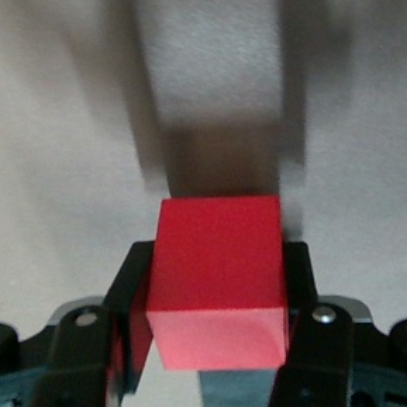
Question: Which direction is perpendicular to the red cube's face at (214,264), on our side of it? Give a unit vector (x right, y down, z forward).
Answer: (-0.09, -0.62, -0.78)

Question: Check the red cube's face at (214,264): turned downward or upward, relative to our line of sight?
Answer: Up.

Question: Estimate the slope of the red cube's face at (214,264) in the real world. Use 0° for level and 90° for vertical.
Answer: 85 degrees.

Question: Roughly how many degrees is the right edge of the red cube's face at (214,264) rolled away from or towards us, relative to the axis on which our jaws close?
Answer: Towards by 1 degree.

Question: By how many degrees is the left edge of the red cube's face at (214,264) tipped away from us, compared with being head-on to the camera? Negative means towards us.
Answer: 5

